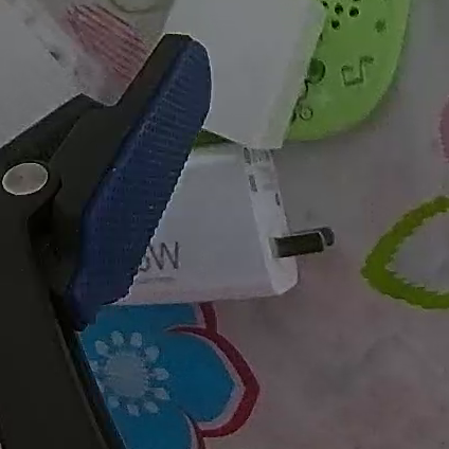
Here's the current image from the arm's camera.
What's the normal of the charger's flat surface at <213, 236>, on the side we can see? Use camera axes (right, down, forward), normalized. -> x=-0.35, y=0.12, z=-0.93
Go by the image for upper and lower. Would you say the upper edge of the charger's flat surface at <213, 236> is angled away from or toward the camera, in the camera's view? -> Toward
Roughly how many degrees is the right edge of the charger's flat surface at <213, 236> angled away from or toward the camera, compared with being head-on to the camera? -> Toward by 22 degrees
